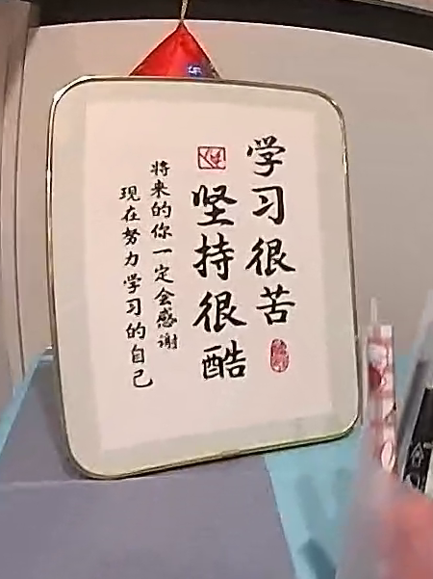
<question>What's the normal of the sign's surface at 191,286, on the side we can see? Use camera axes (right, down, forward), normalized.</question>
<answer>x=0.31, y=-0.13, z=-0.94</answer>
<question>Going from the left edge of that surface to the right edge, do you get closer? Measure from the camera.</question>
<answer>No.</answer>
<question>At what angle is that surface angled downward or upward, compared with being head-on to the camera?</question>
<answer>Up by 8°.</answer>
